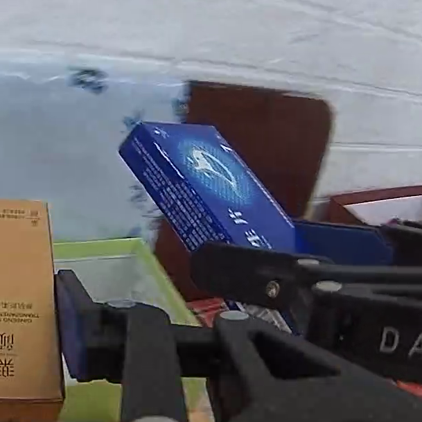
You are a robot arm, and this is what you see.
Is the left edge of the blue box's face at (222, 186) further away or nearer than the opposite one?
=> nearer
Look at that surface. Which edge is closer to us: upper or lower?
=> lower
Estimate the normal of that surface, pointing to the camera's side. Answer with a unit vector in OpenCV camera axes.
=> x=0.55, y=-0.59, z=-0.59
